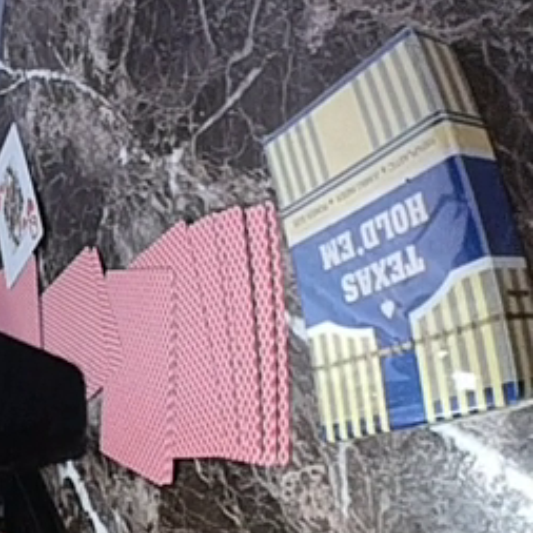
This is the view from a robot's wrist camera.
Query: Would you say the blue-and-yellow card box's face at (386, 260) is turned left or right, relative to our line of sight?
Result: Left
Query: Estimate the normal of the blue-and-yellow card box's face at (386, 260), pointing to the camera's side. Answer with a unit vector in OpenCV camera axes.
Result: x=-0.74, y=0.00, z=-0.67
